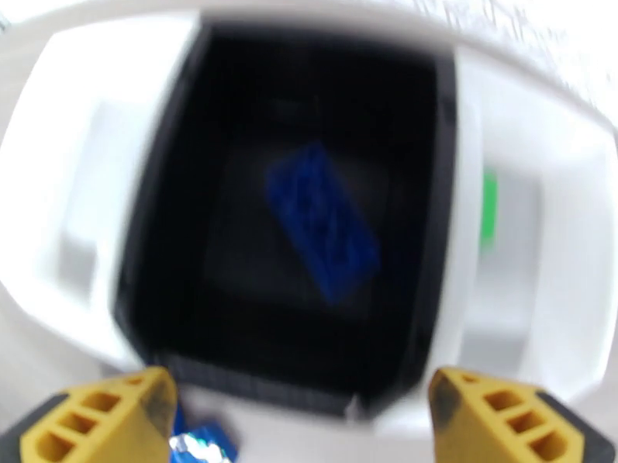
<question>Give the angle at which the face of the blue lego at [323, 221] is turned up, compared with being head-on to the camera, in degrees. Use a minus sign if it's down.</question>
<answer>7</answer>
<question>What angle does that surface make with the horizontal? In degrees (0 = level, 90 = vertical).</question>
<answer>4 degrees.</answer>
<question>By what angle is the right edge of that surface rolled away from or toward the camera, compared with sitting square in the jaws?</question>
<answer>2 degrees toward the camera.</answer>
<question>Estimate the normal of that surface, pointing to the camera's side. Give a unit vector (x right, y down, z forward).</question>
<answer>x=-0.03, y=-0.09, z=-1.00</answer>
